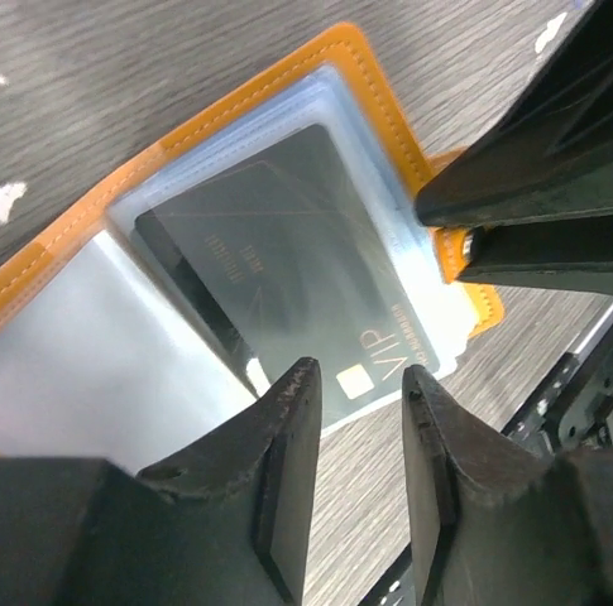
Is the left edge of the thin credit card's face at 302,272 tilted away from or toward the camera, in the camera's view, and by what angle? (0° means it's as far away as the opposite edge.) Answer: toward the camera by 3 degrees
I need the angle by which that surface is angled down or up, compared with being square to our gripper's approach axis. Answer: up by 23 degrees
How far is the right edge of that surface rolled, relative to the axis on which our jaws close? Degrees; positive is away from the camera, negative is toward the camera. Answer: 9
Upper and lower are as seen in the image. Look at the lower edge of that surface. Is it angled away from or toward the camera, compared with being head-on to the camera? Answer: away from the camera
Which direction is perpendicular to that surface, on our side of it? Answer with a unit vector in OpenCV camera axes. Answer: (0.06, 0.44, -0.90)
